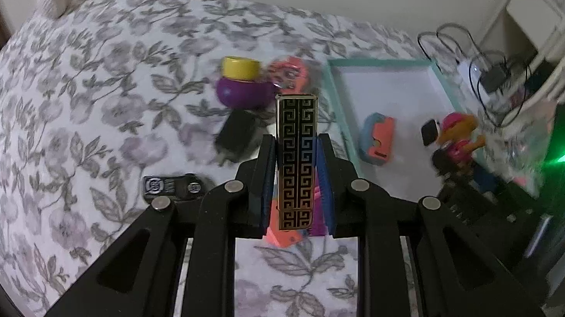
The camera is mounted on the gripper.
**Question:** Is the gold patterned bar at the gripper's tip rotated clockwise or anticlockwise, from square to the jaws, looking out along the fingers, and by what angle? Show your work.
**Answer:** Ends: upper (296, 94); lower (295, 229)
Axis, lower to upper (right, down, forward): (-0.01, -0.94, -0.33)
Fingers: (0.03, -0.56, 0.83)
Result: 0°.

